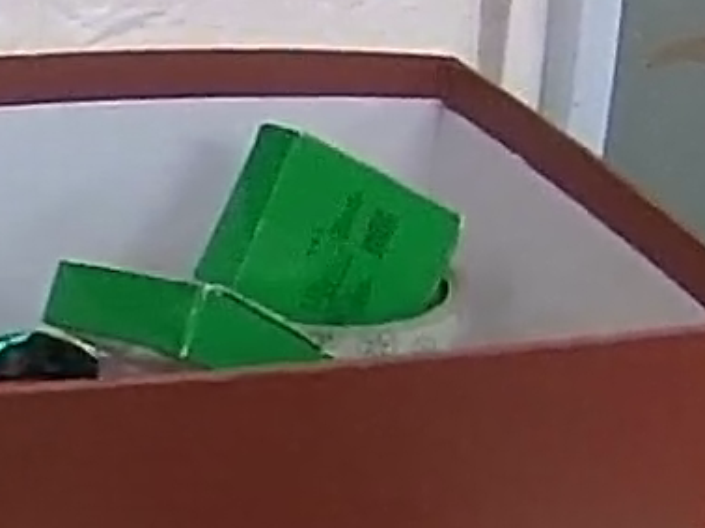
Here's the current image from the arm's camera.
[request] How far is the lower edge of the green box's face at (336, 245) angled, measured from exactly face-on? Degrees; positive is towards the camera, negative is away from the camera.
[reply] 7
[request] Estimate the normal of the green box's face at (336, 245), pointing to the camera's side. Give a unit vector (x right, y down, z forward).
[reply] (0.12, -0.10, -0.99)
